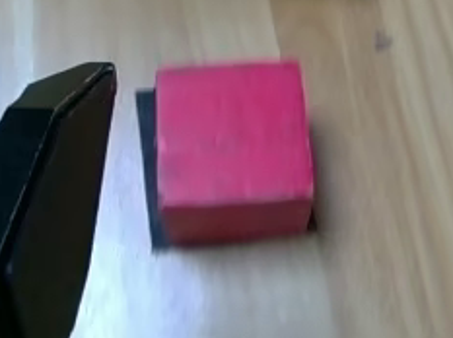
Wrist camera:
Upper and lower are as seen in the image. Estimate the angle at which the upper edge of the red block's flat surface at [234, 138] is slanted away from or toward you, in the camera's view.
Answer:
19 deg away from me.
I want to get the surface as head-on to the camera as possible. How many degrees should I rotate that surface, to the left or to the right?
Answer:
0 deg.
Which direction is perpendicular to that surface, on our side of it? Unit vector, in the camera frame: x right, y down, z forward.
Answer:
[-0.01, -0.29, -0.96]
